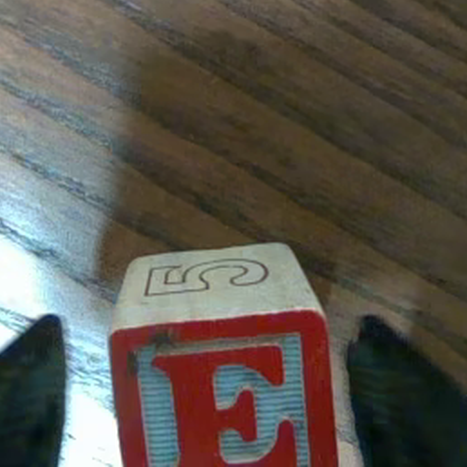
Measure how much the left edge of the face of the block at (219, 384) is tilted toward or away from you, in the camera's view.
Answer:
toward by 2 deg
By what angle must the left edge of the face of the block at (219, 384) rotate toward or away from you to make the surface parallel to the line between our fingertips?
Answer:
turn it away from me by 1 deg
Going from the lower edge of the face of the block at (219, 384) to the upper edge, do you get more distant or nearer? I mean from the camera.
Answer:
nearer
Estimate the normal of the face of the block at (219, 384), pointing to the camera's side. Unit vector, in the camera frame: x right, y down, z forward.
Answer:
[0.06, 0.26, -0.97]
